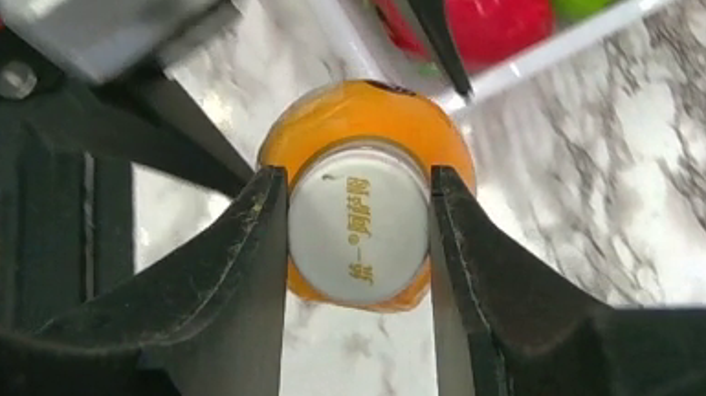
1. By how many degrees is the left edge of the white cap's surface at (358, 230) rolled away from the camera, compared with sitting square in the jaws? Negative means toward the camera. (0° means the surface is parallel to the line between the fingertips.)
2
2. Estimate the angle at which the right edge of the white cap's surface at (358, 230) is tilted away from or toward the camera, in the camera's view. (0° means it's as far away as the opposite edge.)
Toward by 5 deg.
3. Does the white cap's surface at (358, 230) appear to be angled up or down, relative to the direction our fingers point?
Up.
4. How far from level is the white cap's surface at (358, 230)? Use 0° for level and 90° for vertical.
29 deg.
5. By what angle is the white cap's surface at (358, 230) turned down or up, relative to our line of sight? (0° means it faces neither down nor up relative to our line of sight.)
Down by 18 deg.
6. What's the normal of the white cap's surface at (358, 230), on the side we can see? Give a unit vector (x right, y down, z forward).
(-0.09, 0.27, -0.96)
